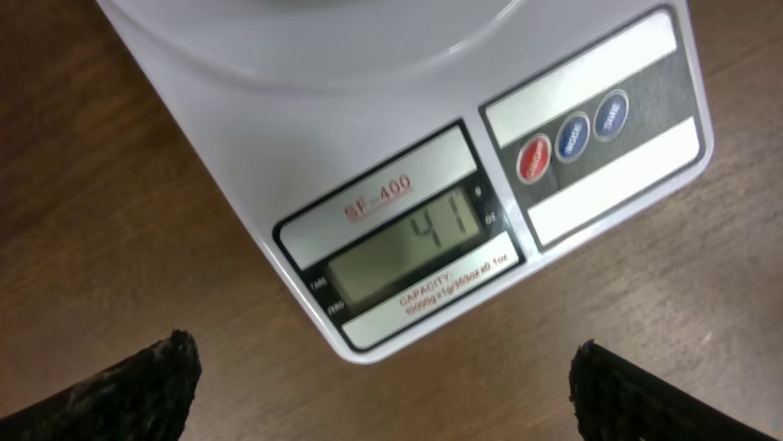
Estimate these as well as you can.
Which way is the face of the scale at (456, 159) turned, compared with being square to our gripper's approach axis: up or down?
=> Up
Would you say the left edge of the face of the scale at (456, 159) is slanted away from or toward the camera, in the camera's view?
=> Toward
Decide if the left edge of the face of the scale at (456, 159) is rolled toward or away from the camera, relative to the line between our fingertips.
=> Toward
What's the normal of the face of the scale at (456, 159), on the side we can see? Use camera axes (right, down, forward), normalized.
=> [0.15, 0.27, -0.95]
